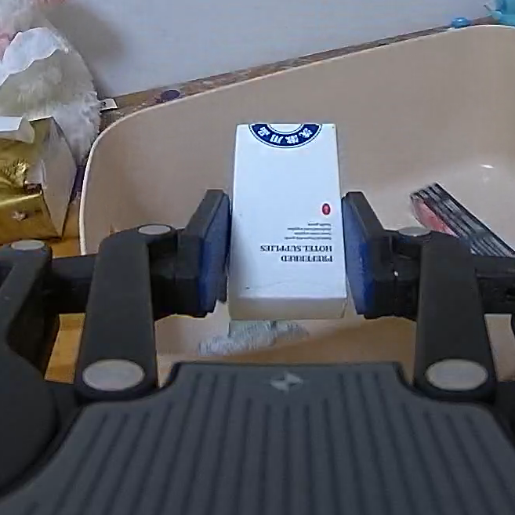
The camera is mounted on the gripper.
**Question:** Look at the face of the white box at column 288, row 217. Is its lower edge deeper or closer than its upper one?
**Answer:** Closer

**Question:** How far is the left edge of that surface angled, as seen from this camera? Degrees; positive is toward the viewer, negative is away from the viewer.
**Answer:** 0

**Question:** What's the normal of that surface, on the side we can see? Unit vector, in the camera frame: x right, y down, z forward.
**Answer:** x=-0.04, y=-0.49, z=-0.87

